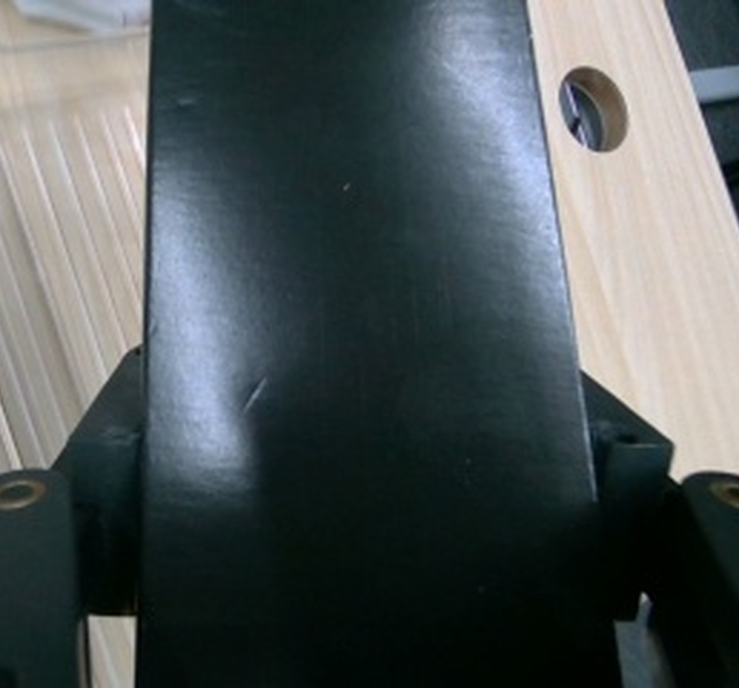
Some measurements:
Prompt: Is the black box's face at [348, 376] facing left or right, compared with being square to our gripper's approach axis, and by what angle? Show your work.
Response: Normal (right, down, forward): (0.16, -0.19, -0.97)
Fingers: (-0.14, -0.29, 0.95)
Result: 1° right

